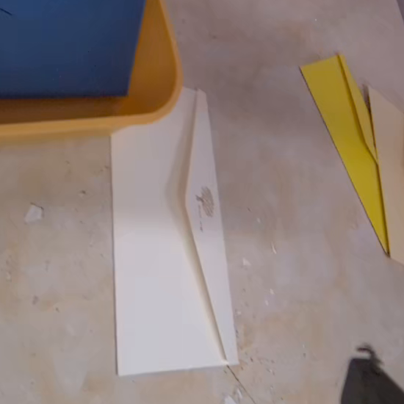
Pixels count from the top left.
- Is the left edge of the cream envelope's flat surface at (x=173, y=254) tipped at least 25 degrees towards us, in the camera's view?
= Yes.
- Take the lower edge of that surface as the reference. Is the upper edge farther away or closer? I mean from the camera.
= Farther away.
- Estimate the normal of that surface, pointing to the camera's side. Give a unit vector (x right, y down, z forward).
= [0.65, -0.25, -0.71]
